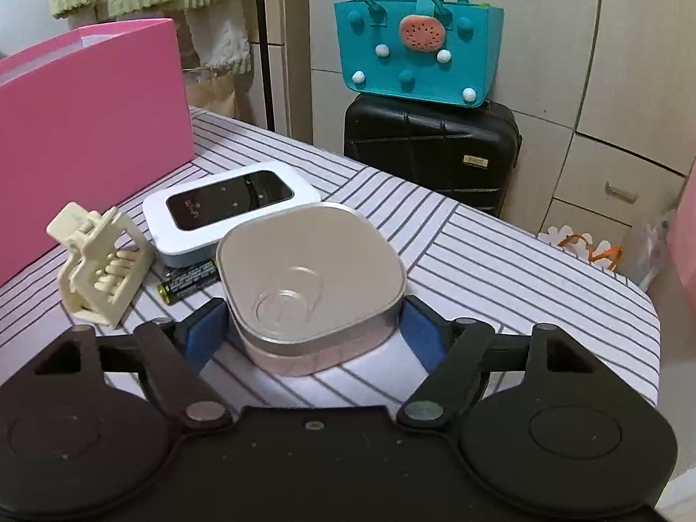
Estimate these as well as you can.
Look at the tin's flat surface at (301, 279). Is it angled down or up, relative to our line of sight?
Up.
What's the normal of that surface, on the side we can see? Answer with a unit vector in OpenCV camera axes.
(0.05, -0.67, -0.74)
